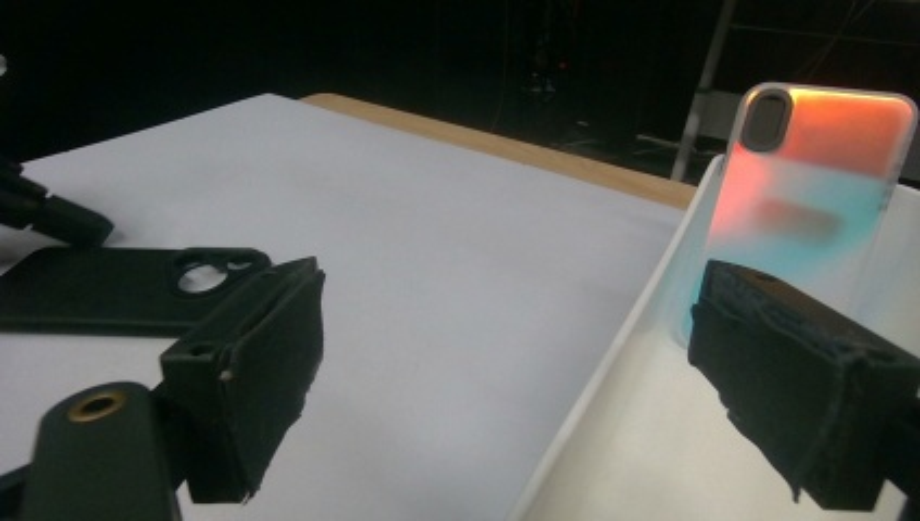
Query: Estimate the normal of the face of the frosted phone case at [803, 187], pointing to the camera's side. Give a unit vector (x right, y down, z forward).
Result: [-0.40, 0.13, -0.91]
